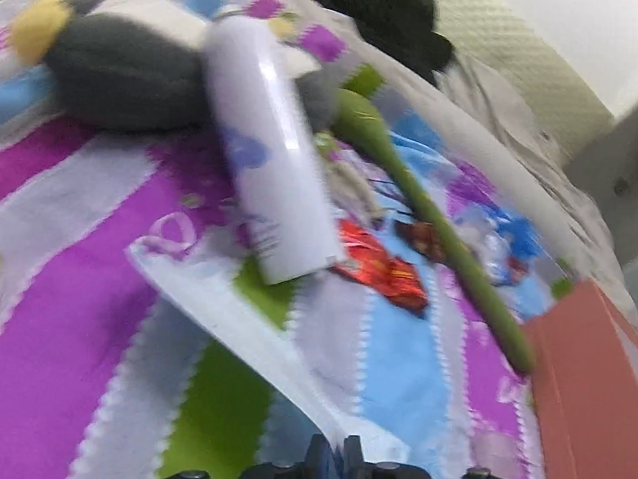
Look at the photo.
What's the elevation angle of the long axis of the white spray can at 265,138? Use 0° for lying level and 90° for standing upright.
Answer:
26°.
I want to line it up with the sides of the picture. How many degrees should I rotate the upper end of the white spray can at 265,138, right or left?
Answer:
Turn it right by 17°.
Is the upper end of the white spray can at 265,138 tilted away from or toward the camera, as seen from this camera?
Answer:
Away from the camera.
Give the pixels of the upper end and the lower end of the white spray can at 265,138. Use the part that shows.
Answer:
225,6 and 307,274
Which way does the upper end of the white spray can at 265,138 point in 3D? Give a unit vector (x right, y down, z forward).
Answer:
[-0.29, -0.95, 0.10]
